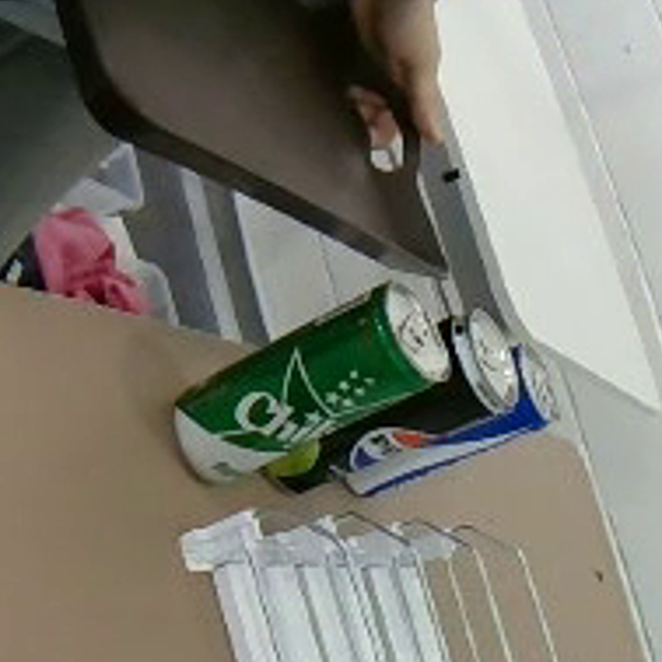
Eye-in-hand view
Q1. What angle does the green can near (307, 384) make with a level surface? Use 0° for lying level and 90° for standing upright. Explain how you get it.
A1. Ends: left (182, 450); right (435, 322)
Axis, right to left (right, down, forward): (-0.78, 0.40, 0.47)
Up: (0.83, -0.38, -0.40)
Result: 85 deg

